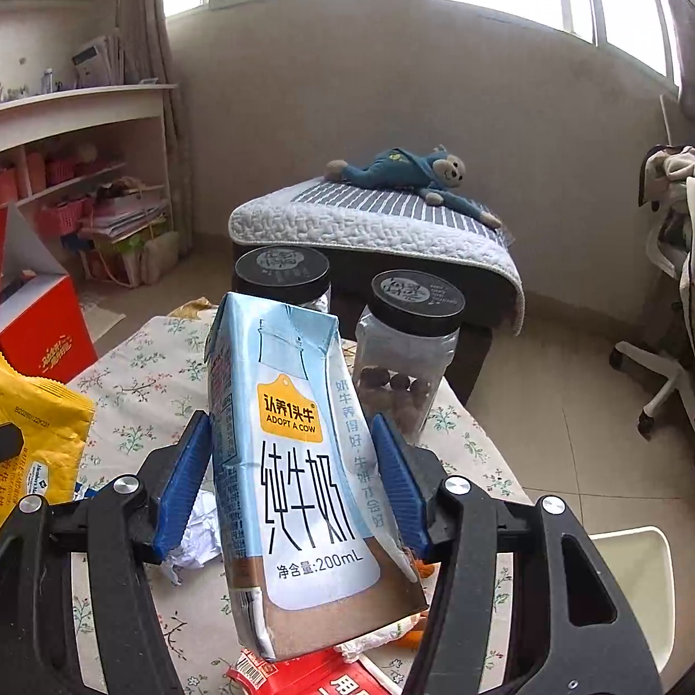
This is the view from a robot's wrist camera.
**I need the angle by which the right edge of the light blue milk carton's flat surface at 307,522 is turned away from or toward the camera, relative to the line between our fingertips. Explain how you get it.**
Normal (right, down, forward): [0.51, -0.63, -0.58]
Line between the fingertips: [0.99, 0.00, 0.15]
Result: 25° away

